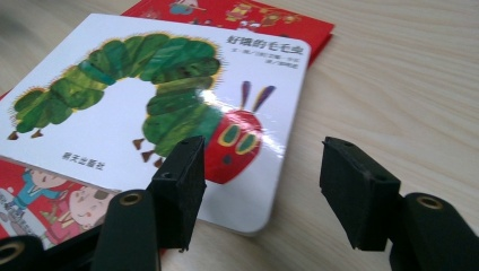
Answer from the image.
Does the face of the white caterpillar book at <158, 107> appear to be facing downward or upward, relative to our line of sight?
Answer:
up
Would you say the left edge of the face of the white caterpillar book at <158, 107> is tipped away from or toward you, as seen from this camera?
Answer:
away
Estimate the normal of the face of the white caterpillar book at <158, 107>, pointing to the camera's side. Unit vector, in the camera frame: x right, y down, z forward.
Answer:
[-0.08, -0.52, -0.85]
